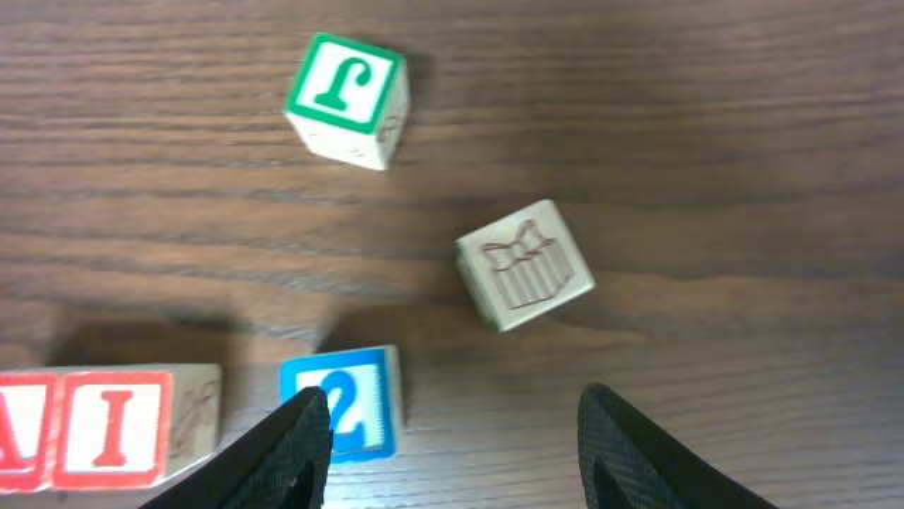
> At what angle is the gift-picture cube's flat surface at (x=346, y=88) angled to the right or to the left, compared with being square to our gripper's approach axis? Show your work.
Normal (right, down, forward): [0.04, -0.16, -0.99]
Fingers: [0.00, -0.42, 0.91]
Result: Right by 2°.
